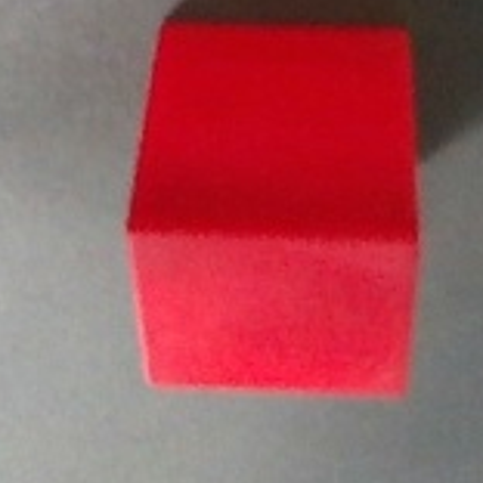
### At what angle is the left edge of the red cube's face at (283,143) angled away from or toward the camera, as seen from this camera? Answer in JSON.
{"direction": "none", "degrees": 0}

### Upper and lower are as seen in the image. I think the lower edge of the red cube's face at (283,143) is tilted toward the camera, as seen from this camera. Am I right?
yes

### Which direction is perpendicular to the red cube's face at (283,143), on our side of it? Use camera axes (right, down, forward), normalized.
[-0.02, -0.59, -0.81]

